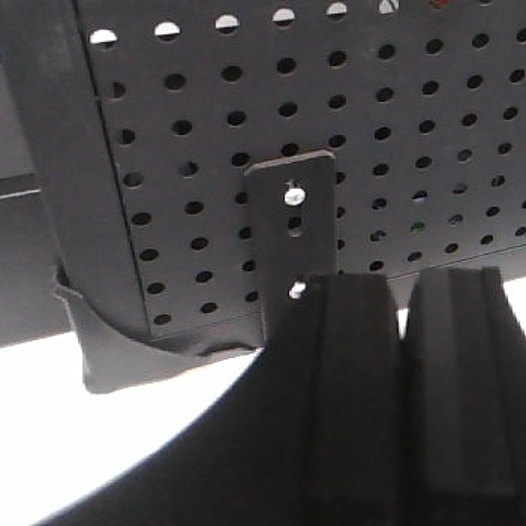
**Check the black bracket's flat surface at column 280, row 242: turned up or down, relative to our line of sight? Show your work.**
Normal (right, down, forward): x=0.22, y=0.68, z=-0.70
Result: Down.

